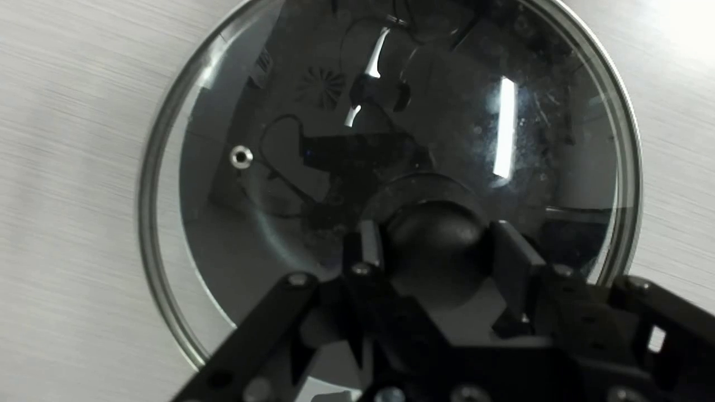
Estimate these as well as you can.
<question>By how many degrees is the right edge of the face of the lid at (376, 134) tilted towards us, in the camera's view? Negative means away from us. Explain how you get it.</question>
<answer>Normal (right, down, forward): (0.08, 0.15, -0.99)
Result: -7</answer>
